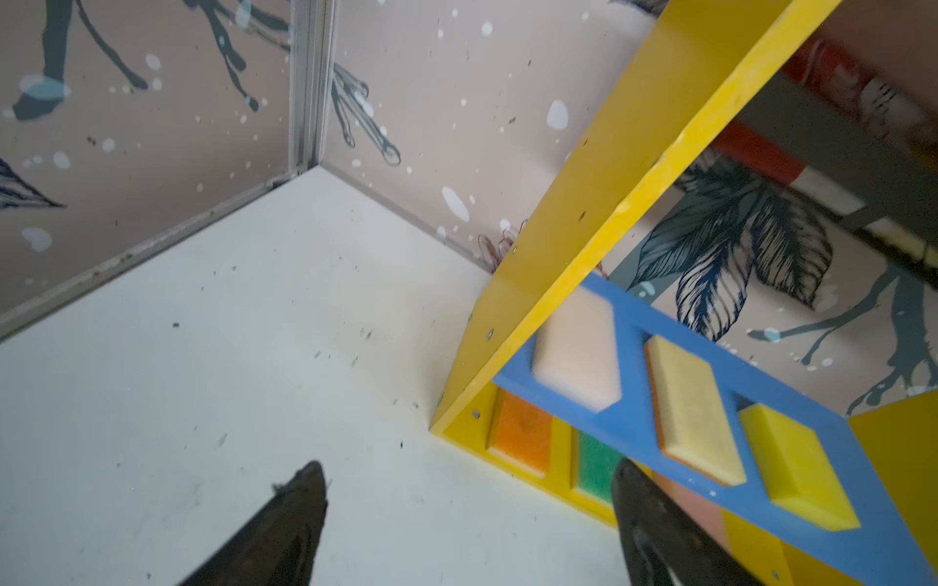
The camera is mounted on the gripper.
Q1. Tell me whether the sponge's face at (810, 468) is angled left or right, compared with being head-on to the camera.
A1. right

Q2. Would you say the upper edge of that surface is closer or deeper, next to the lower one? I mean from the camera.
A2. deeper

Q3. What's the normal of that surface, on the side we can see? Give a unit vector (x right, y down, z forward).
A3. (0.37, -0.60, -0.71)

